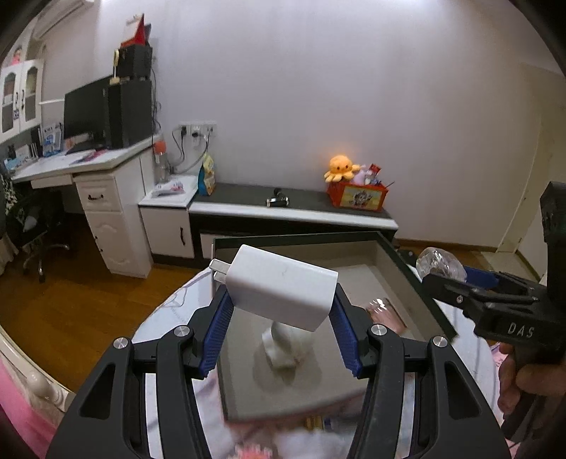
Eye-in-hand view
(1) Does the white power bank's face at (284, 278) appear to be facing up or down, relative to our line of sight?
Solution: up
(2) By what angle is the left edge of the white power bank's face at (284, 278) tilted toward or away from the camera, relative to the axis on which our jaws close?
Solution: 2 deg toward
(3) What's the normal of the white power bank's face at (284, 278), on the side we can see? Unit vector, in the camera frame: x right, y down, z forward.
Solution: (0.07, -0.63, -0.78)
